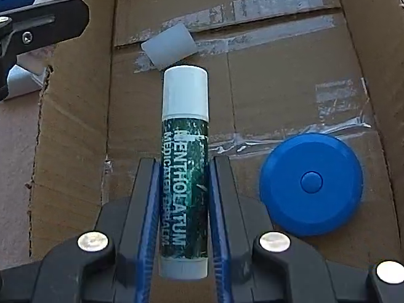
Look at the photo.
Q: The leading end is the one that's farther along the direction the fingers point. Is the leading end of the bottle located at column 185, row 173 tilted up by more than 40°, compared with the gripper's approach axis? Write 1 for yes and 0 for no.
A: 1
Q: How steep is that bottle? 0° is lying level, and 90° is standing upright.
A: 8°
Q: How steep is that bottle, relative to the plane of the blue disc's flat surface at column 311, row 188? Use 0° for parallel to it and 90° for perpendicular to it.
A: 7°
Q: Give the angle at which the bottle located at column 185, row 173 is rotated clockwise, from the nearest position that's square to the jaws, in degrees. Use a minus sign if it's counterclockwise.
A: 1
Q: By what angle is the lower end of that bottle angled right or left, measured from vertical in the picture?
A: 1° left
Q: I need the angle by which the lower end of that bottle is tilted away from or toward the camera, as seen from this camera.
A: 6° toward
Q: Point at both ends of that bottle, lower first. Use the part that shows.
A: column 183, row 280 and column 186, row 65
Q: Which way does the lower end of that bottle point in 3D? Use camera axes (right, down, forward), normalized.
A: [0.00, 0.99, -0.16]
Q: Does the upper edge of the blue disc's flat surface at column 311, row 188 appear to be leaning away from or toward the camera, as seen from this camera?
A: away
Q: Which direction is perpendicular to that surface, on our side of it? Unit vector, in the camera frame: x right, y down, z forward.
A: [-0.25, -0.27, -0.93]
